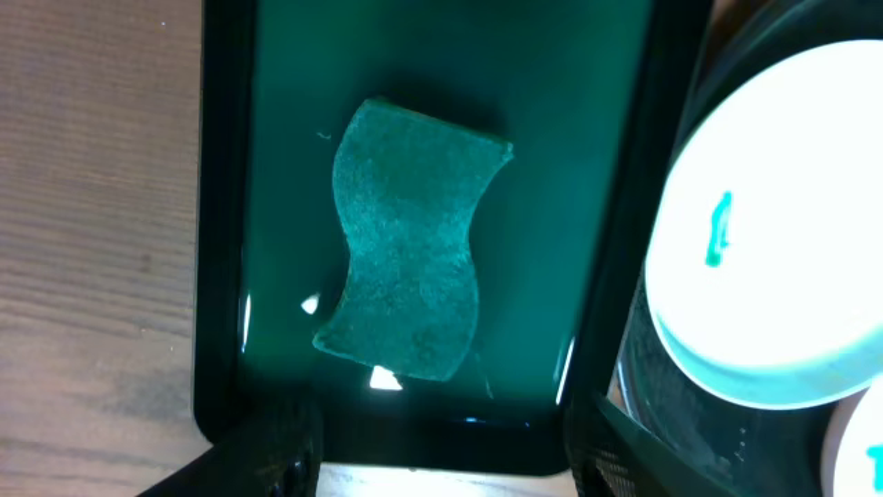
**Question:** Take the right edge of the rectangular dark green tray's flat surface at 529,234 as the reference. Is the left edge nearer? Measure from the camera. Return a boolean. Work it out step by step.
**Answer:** Normal (right, down, forward): (0.09, 0.23, -0.97)
Result: true

